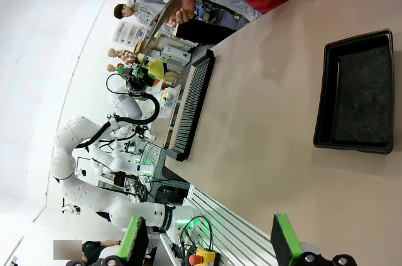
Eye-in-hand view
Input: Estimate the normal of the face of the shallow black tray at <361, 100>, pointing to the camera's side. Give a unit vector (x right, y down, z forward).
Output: [-0.89, -0.28, -0.36]
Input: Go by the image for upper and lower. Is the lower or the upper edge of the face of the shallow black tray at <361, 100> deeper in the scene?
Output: Upper
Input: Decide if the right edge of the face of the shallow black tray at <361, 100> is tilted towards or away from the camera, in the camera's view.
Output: Towards
